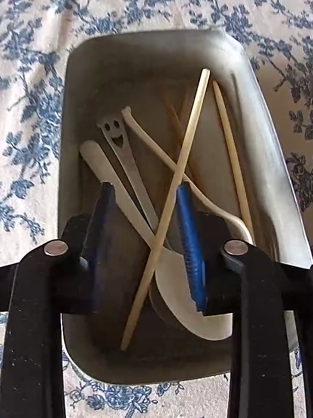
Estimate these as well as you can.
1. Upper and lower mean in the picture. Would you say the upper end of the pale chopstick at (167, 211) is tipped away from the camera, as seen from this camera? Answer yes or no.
Yes
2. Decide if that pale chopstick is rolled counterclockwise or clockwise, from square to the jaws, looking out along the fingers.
Clockwise
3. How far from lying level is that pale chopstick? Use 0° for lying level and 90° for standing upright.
5°
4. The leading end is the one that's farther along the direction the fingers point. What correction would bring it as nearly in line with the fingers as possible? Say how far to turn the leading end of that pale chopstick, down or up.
Turn it 47° down
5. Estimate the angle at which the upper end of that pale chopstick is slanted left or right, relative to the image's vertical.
17° right
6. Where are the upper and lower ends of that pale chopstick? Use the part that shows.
(206, 68) and (121, 350)
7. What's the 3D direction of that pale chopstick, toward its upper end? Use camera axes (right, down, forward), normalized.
(0.29, -0.94, 0.19)
